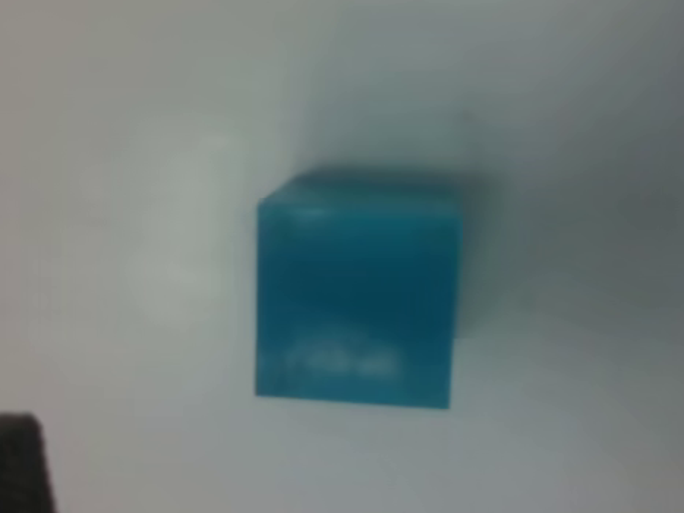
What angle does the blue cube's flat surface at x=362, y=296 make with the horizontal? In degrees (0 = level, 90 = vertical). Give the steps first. Normal (right, down, forward): (-0.06, 0.19, -0.98)
Up: (-0.07, 0.17, -0.98)
Result: 1°
